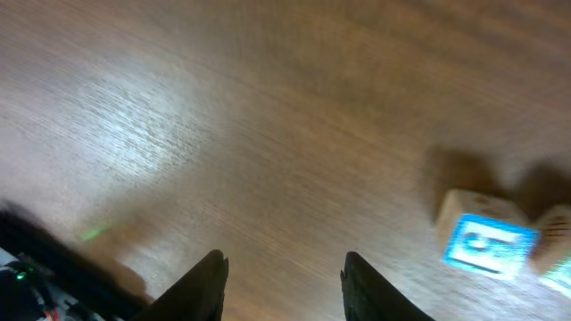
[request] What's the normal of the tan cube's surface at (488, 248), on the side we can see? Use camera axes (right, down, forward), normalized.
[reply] x=-0.31, y=0.32, z=-0.90
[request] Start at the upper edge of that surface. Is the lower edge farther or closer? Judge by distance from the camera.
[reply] farther
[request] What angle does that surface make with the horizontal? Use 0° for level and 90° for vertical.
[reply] 3 deg
